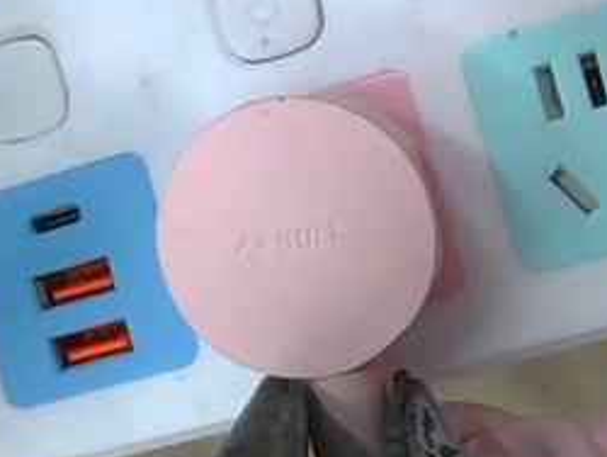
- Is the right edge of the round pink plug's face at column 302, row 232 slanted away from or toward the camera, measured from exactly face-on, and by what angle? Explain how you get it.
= Normal (right, down, forward): (-0.19, 0.14, -0.97)
Result: 11° toward
